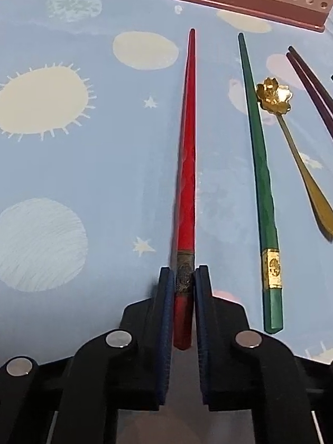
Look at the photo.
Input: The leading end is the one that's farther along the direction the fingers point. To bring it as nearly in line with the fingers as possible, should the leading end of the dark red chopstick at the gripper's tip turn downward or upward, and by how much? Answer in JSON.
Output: {"turn": "down", "degrees": 38}
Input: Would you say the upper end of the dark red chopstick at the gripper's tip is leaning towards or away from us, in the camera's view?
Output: away
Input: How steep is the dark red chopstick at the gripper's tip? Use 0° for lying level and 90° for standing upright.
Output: 4 degrees
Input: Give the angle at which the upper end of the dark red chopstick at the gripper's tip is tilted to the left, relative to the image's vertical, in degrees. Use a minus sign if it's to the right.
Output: -2
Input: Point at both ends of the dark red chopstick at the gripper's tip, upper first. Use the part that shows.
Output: (191, 28) and (181, 349)
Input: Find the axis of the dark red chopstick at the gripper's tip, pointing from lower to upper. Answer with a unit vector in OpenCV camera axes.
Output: x=0.06, y=-0.86, z=0.51
